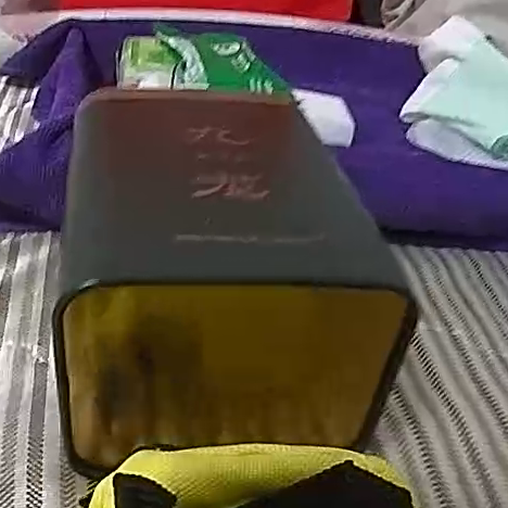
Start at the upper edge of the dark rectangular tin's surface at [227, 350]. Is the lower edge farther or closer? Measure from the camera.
farther
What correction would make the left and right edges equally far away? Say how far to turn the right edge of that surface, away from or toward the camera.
turn it toward the camera by 11°
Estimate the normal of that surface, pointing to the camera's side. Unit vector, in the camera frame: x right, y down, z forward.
(0.17, 0.55, -0.82)
